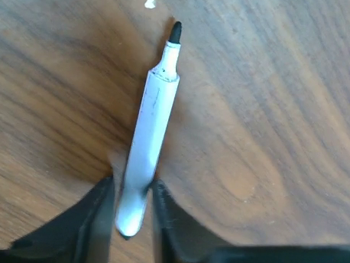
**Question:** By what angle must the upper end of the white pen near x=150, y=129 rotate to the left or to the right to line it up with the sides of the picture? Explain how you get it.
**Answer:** Ends: upper x=177, y=21; lower x=123, y=236
Result: Turn it 14 deg left

